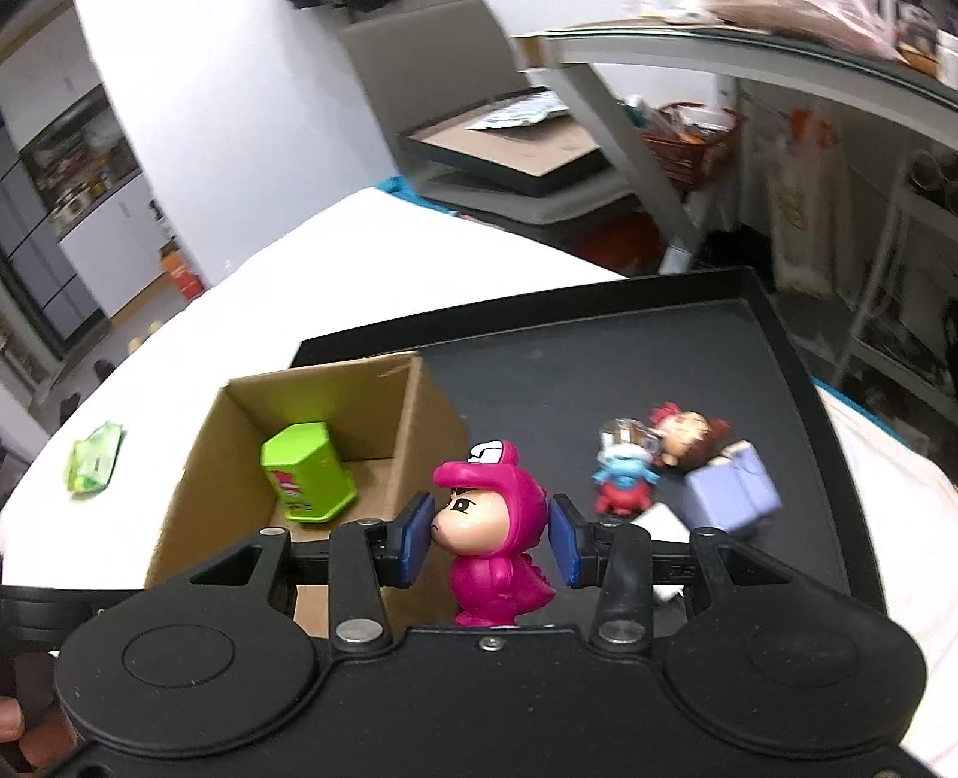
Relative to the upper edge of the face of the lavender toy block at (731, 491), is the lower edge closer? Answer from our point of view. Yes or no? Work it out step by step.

Normal (right, down, forward): [-0.22, -0.61, -0.76]
Result: Yes.

